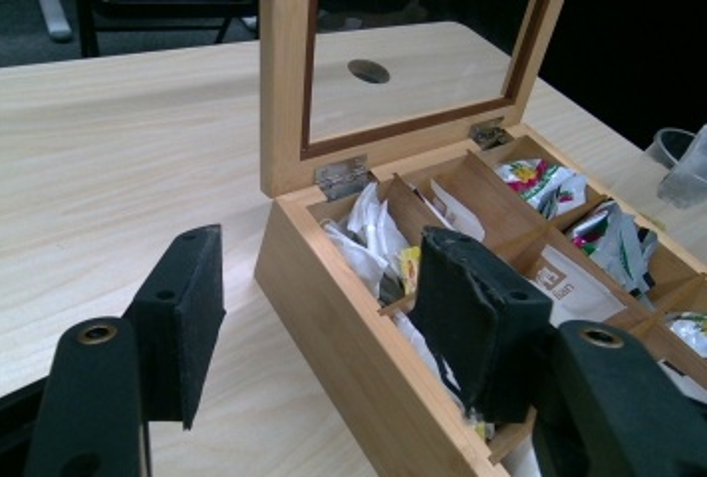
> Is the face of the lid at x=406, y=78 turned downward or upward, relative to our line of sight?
downward
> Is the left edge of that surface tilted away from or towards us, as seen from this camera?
towards us
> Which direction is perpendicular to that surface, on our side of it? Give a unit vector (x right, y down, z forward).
[0.66, 0.36, -0.66]
